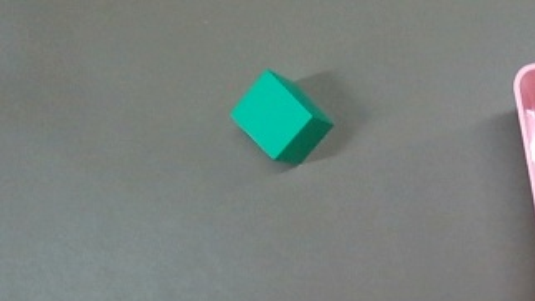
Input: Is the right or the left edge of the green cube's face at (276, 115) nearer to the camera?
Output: Right
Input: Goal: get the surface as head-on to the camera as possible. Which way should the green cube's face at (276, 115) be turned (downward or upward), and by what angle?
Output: Turn it 5° down
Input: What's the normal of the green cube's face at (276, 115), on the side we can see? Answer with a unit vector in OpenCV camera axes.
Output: (-0.40, -0.04, -0.91)
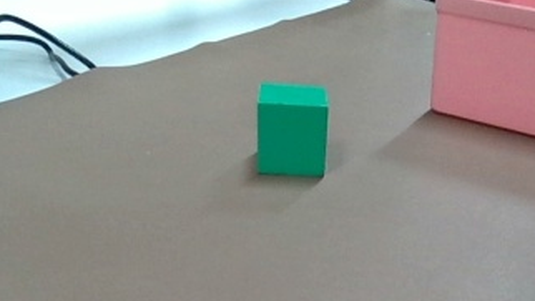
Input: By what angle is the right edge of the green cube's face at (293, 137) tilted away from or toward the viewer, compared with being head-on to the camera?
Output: 1° toward
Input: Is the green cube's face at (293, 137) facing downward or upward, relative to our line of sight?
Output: Down
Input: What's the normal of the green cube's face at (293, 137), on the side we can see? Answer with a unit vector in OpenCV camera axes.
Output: (-0.04, 0.36, -0.93)
